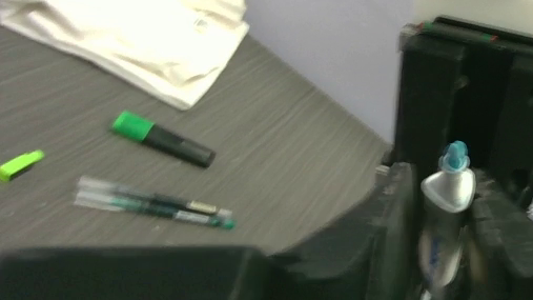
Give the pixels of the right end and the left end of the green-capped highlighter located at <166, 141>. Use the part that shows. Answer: <212, 161> and <115, 119>
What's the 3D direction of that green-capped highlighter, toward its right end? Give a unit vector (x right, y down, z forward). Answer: (0.88, 0.45, 0.16)
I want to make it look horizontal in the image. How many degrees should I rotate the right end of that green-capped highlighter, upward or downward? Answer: turn it 24 degrees upward
